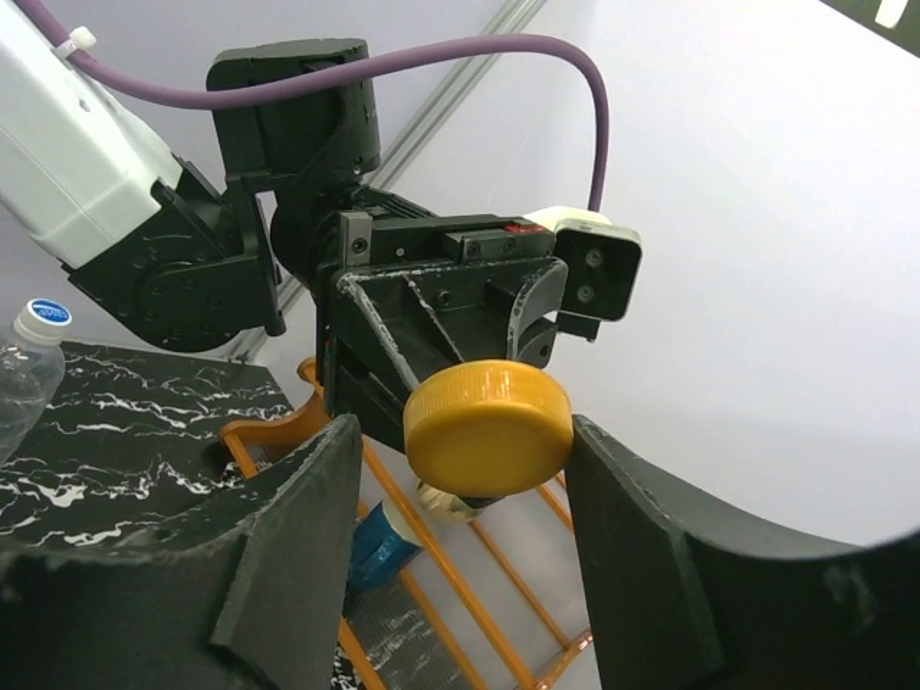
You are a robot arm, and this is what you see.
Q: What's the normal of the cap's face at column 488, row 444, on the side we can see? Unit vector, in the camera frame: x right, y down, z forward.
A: (-0.02, 0.58, -0.82)
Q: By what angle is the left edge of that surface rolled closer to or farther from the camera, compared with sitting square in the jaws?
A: 1 deg farther
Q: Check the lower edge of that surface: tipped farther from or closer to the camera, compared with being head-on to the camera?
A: farther
